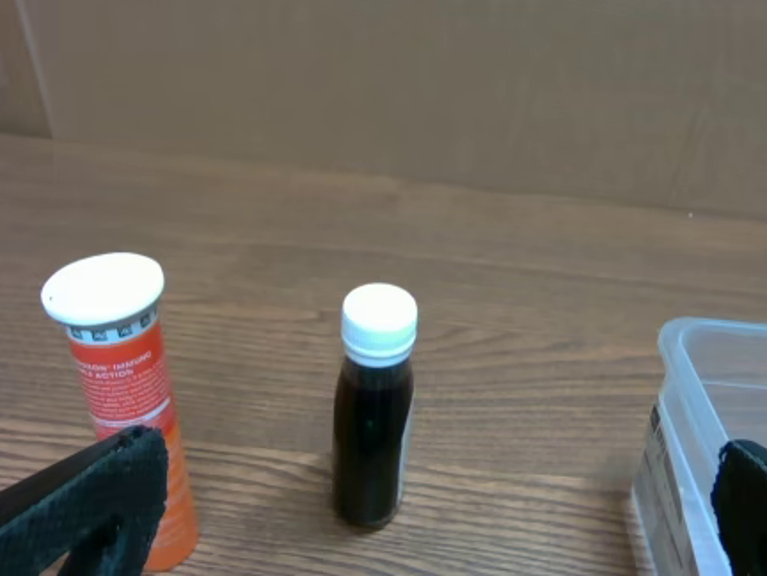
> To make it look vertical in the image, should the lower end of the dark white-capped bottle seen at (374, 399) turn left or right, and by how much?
Turn it 3° right
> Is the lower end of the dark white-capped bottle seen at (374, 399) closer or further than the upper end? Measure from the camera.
Further
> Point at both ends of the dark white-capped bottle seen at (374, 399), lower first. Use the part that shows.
(367, 527) and (380, 283)
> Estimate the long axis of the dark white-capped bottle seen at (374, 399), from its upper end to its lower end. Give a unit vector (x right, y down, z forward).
[-0.05, 0.90, 0.43]
